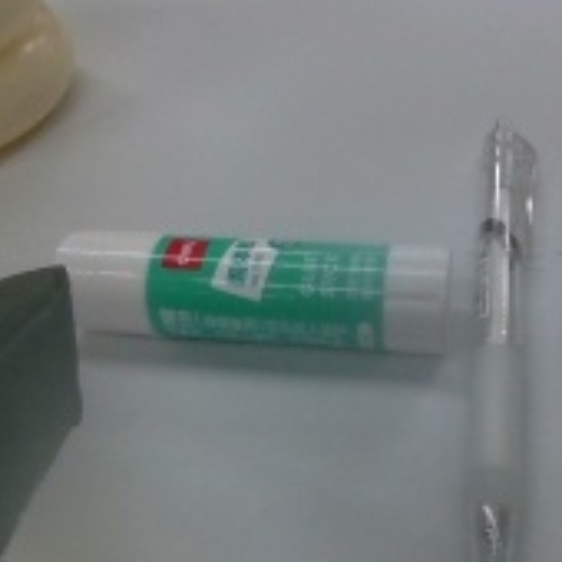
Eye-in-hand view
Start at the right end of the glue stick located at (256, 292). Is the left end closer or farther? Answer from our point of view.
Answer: Farther
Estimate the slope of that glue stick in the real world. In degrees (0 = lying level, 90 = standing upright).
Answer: 0°
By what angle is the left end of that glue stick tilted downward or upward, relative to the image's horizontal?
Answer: 3° upward
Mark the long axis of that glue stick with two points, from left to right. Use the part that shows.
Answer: (55, 281) and (448, 302)
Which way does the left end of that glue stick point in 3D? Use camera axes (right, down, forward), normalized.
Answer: (-0.96, -0.05, 0.26)
